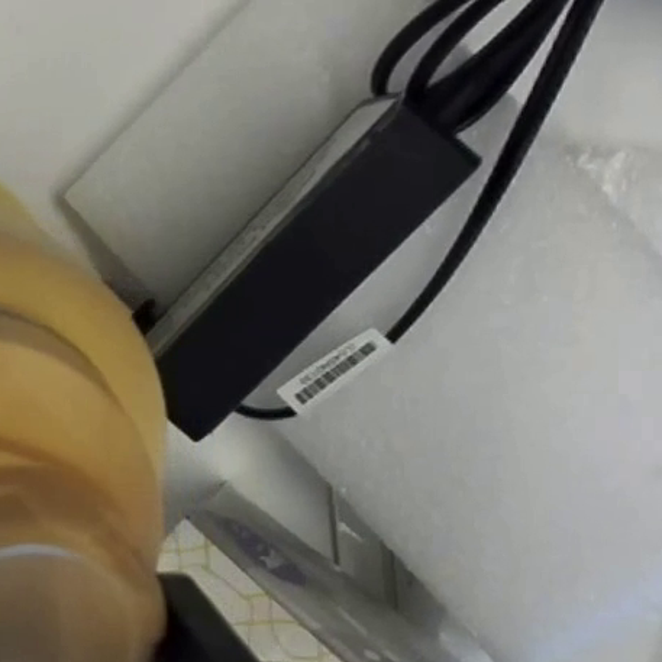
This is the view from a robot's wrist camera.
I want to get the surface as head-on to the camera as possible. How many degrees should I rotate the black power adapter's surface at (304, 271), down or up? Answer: turn it 8 deg up
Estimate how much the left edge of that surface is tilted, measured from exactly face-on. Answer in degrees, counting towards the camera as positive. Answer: 14
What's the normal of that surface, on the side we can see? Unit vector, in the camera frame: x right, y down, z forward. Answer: (0.26, 0.19, -0.95)
